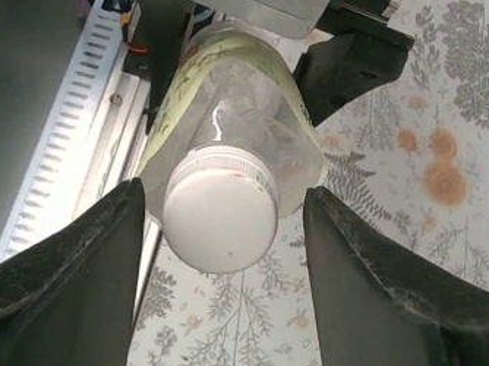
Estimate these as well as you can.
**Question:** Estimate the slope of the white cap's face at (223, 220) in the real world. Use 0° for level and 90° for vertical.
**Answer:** 45°

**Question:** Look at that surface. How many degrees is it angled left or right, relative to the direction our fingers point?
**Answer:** Left by 2°

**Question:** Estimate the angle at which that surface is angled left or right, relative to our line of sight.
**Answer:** Left by 3°

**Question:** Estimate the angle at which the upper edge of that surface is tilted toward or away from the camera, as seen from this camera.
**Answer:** Toward the camera by 32°

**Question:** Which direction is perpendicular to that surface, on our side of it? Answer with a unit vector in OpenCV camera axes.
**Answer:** [-0.01, 0.48, -0.88]

